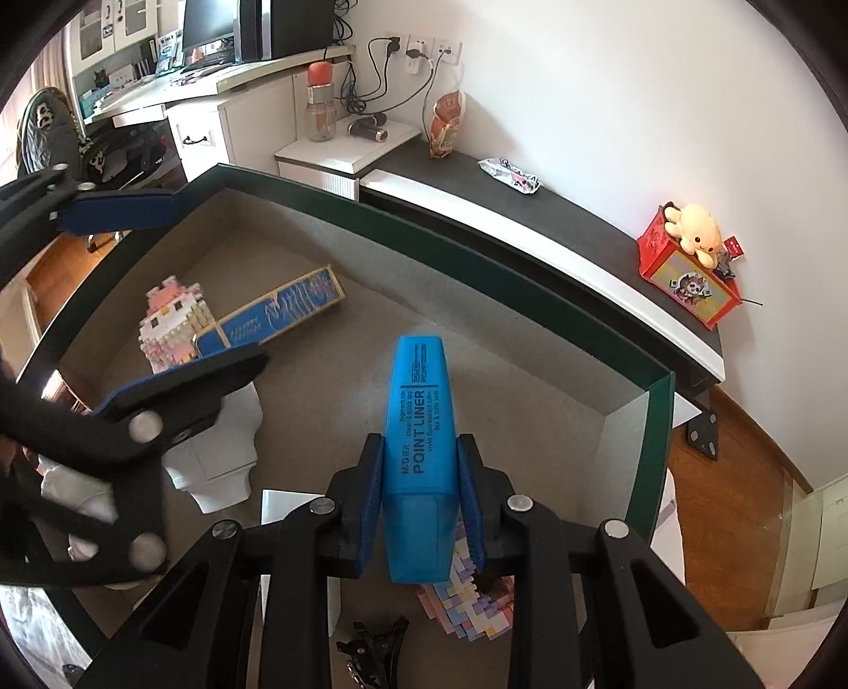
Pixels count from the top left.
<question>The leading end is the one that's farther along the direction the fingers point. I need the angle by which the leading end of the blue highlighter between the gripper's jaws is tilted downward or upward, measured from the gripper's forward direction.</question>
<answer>33° up</answer>
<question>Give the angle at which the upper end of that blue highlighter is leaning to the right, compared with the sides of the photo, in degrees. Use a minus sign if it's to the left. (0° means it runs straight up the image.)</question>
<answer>1</answer>
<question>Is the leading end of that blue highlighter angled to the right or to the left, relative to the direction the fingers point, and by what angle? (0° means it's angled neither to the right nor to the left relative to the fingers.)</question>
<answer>1° right</answer>
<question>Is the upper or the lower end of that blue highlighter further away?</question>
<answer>upper</answer>
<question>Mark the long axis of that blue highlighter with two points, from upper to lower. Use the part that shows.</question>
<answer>423,336 and 420,583</answer>
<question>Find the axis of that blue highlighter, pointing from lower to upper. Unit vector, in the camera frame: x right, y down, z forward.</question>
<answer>[0.00, -0.71, 0.71]</answer>
